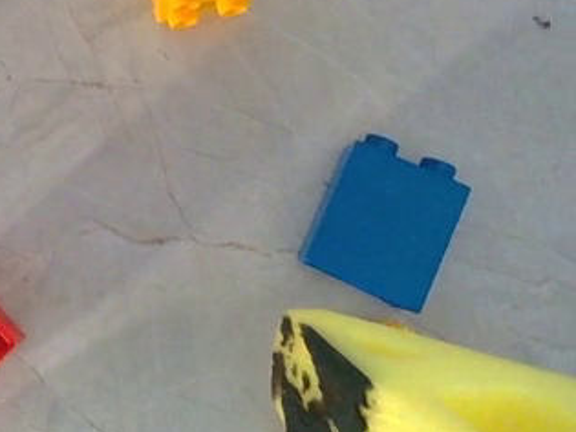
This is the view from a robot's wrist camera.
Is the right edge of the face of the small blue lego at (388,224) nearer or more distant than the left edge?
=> More distant
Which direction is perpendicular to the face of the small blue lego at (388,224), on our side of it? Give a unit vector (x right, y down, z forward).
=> [0.15, -0.05, -0.99]
